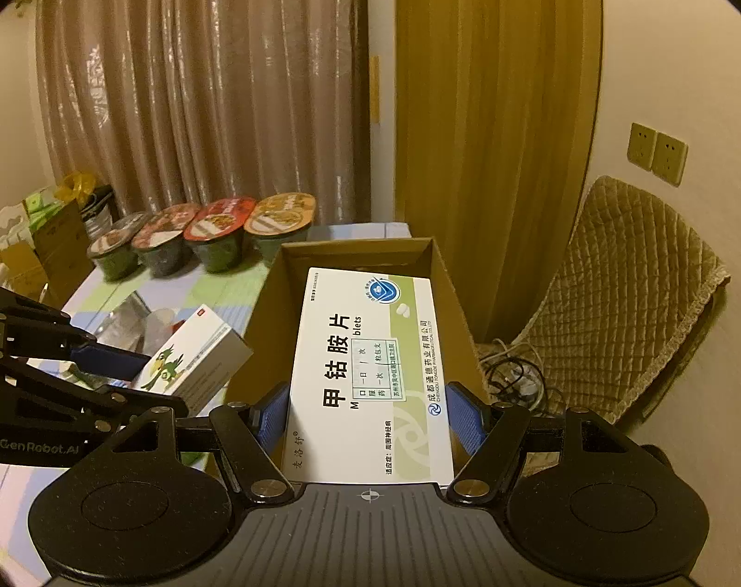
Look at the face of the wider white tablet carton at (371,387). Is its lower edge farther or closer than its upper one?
closer
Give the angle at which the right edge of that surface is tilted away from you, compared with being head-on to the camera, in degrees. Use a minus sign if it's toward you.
6
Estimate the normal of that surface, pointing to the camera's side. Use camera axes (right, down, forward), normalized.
[0.09, -0.67, -0.74]
